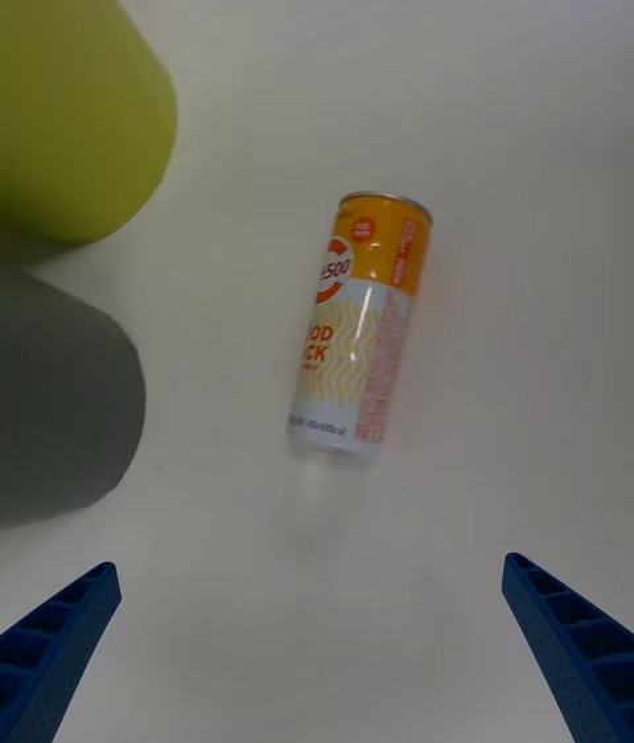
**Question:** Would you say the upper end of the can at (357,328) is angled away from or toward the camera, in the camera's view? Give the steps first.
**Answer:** Ends: upper (384,193); lower (332,452)
Axis, lower to upper (right, down, forward): [0.20, -0.98, 0.10]
Result: Away from the camera

